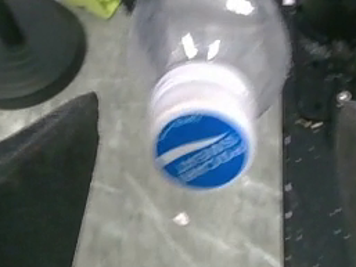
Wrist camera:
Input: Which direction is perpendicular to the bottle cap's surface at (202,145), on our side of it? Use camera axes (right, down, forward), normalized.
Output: x=-0.09, y=0.58, z=-0.81
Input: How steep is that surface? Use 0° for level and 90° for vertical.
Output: 60°.
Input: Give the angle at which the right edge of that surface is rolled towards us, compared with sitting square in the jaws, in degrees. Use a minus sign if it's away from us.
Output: -1
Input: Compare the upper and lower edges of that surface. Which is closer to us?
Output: Upper.
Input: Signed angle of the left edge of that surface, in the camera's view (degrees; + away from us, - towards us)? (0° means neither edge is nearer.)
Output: 4
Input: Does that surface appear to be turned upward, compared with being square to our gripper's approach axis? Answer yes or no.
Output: Yes.
